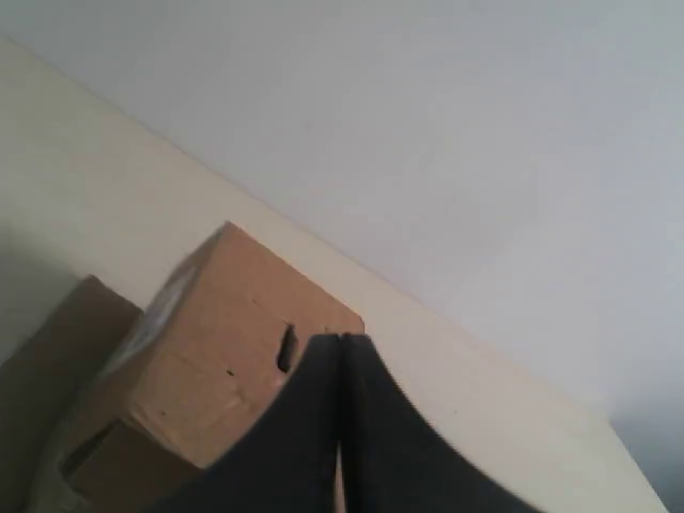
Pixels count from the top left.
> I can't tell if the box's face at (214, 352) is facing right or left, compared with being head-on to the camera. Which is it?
Right.
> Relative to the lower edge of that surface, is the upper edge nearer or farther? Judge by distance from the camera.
Farther.
